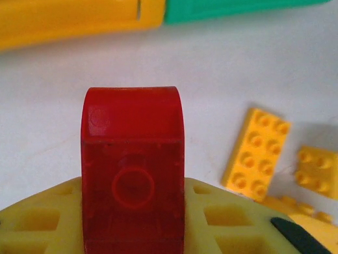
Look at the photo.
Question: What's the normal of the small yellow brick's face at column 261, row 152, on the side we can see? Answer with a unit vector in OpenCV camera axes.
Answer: (0.23, 0.09, -0.97)

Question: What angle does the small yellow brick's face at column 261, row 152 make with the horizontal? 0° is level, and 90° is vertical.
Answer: 2 degrees

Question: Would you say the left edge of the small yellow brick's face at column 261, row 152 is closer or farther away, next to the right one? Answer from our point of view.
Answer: Closer

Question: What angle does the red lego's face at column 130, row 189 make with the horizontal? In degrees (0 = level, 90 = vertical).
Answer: 4 degrees

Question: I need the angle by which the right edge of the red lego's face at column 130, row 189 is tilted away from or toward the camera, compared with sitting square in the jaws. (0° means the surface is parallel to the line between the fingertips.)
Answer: 3 degrees away

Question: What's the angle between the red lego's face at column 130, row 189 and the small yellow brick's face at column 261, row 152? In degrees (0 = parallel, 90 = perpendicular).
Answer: 3 degrees

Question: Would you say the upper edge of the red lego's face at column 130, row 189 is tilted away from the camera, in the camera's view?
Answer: No

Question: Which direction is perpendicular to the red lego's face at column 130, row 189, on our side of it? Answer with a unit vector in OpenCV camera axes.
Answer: (0.19, 0.11, -0.98)

